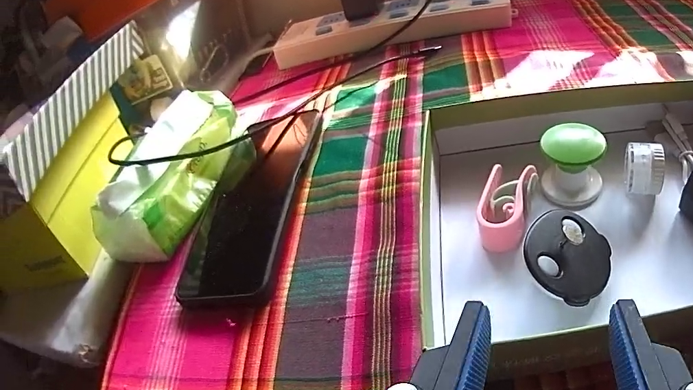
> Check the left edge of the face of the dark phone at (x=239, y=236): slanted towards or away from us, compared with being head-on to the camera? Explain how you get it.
Normal (right, down, forward): (-0.34, -0.72, -0.61)
Result: Away
